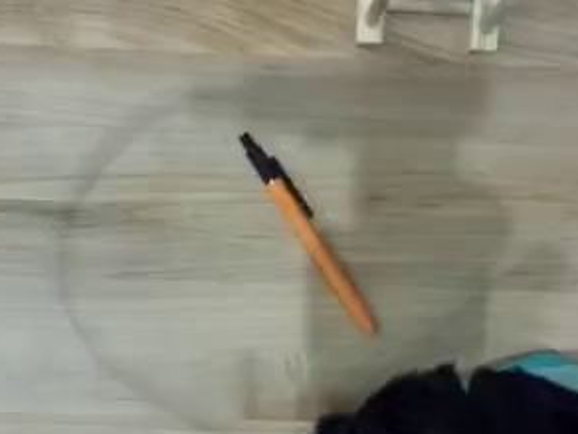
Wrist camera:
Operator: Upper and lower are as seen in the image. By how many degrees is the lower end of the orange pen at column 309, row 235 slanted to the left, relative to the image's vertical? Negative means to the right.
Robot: -32
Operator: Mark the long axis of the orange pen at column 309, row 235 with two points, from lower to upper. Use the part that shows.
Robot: column 371, row 333 and column 245, row 132
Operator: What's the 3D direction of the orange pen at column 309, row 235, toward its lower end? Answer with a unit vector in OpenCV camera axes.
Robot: [0.54, 0.84, -0.02]
